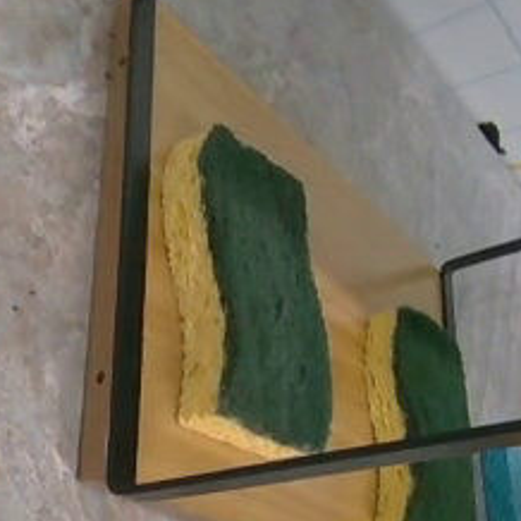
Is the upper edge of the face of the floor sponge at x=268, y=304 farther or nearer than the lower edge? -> farther
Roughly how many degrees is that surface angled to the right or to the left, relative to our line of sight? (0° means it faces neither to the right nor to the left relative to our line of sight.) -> right by 58 deg
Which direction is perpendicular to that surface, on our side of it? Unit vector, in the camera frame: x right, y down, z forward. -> [0.82, -0.27, -0.51]
